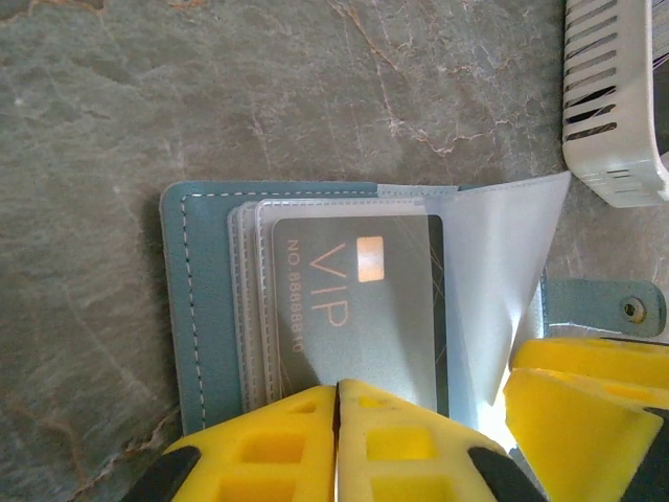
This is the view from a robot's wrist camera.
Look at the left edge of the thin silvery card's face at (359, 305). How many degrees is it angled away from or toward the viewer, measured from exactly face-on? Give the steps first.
Normal (right, down, forward): [0.59, -0.02, -0.81]
Result: toward the viewer by 40 degrees

